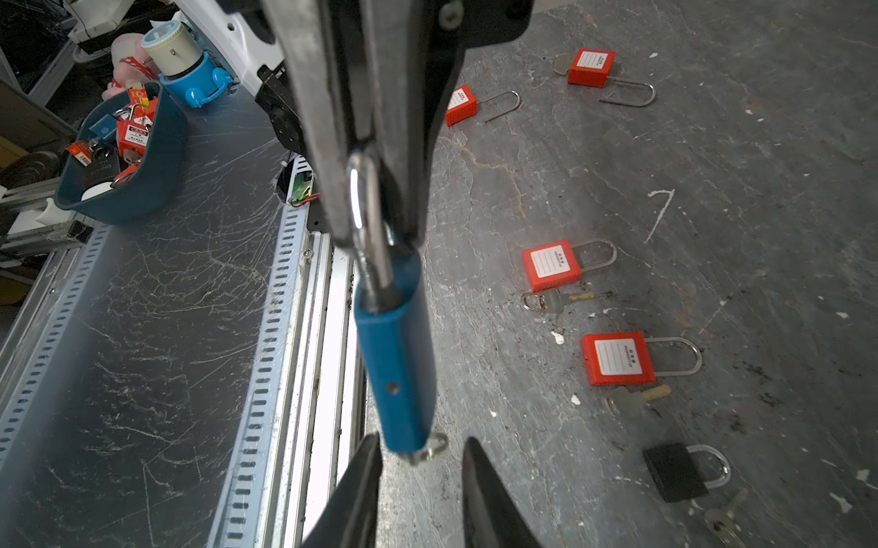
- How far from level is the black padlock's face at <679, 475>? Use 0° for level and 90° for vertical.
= 1°.
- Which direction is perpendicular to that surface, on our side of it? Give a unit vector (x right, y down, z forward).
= x=-0.16, y=-0.41, z=-0.90
